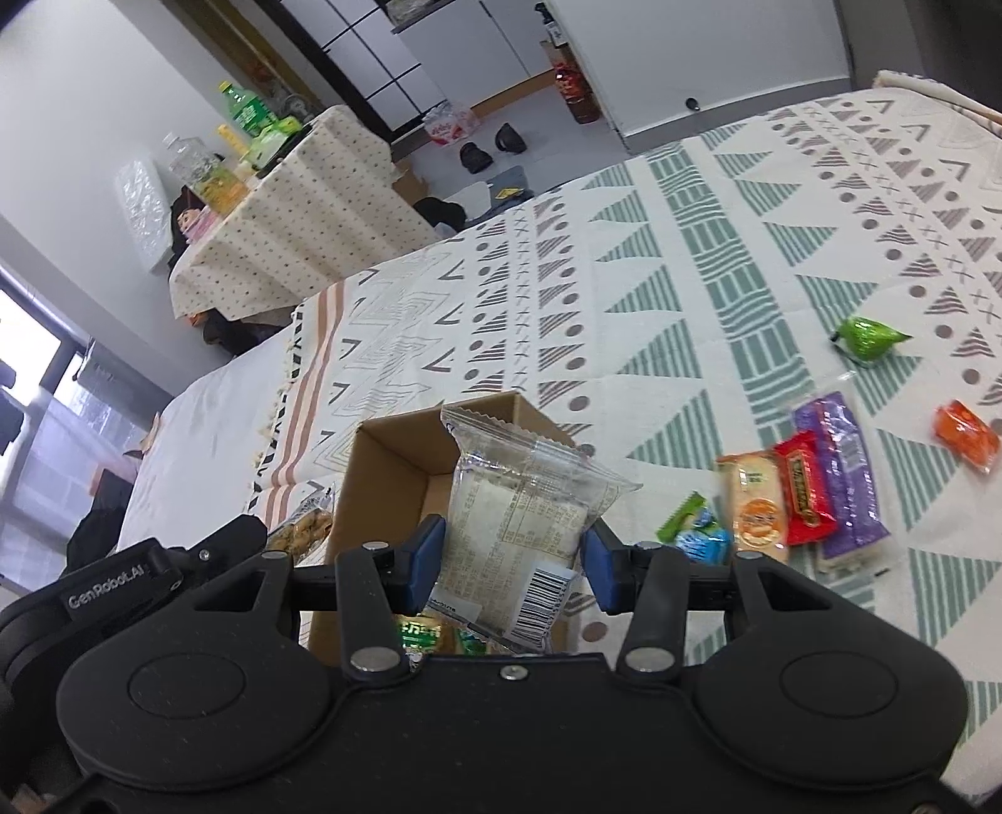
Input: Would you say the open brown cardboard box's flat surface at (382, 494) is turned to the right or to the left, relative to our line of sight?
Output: Right
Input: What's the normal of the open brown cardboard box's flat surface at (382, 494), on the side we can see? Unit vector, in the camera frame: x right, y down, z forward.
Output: (0.83, -0.17, -0.52)
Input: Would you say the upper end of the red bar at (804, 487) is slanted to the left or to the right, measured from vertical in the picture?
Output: Left
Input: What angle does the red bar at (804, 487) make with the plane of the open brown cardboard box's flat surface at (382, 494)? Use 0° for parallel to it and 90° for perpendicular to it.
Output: 3 degrees
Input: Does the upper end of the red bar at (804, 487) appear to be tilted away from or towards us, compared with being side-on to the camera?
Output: Away
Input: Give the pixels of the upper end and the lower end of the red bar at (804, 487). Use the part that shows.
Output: (793, 432) and (812, 543)
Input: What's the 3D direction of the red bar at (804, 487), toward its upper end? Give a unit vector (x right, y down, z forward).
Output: (0.08, -0.87, 0.50)
